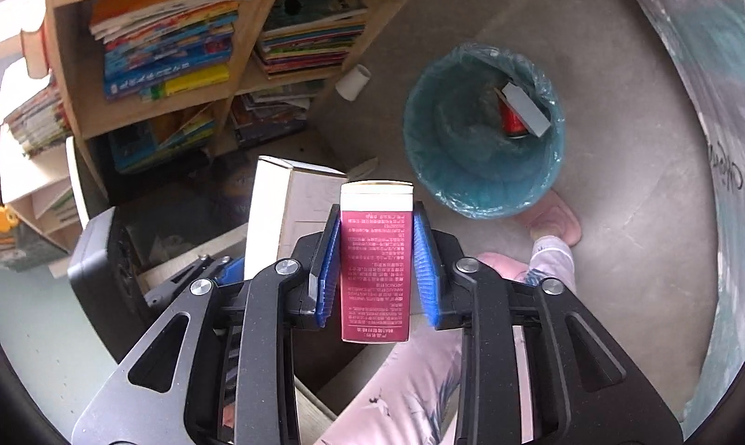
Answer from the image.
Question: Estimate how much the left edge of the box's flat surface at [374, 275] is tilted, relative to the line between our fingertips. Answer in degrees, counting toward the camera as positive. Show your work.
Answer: Normal (right, down, forward): x=-0.07, y=0.12, z=-0.99
Line between the fingertips: x=1.00, y=0.00, z=-0.01
Result: -4

